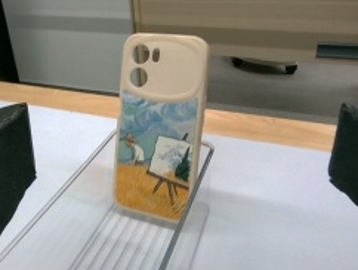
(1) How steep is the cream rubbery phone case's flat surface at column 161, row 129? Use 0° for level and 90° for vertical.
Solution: 67 degrees.
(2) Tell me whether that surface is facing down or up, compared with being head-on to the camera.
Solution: Down.
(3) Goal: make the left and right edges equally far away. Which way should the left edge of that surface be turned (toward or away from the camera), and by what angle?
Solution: Turn it toward the camera by 21 degrees.
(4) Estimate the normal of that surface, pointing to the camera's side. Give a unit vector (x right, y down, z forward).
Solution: [-0.30, 0.16, -0.94]
